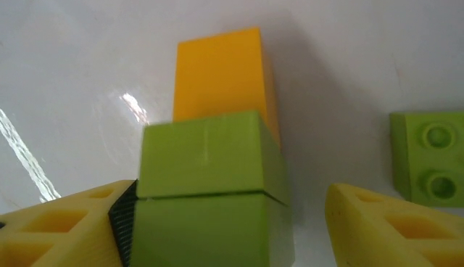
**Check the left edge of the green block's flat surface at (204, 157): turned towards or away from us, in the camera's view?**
away

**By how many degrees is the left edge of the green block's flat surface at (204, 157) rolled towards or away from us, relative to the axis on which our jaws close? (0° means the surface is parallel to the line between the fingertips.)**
13° away

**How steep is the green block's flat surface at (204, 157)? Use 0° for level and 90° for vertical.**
18°

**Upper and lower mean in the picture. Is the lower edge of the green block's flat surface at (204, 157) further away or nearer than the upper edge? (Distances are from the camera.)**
nearer

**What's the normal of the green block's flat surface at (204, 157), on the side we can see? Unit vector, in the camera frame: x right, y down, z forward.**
[-0.23, -0.21, -0.95]

